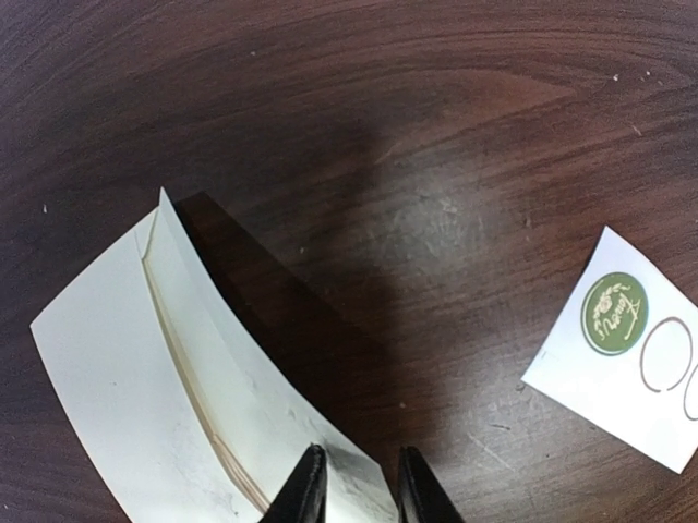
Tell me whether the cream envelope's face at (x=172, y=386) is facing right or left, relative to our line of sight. left
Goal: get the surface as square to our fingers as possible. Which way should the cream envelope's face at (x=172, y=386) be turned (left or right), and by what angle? turn it 6 degrees right
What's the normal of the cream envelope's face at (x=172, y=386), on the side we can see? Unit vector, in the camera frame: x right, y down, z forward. x=-0.13, y=-0.02, z=-0.99
